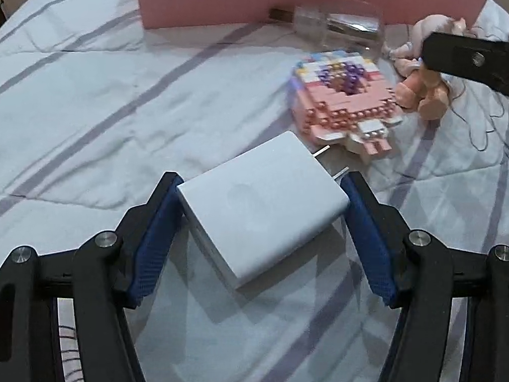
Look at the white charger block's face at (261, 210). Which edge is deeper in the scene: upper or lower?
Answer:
The upper edge.
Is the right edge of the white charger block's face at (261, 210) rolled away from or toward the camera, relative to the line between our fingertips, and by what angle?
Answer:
Away from the camera by 6 deg.
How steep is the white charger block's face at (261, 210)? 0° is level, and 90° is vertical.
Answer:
2 deg.
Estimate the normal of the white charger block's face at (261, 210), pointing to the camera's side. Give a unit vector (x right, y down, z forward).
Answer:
(0.10, -0.42, -0.90)
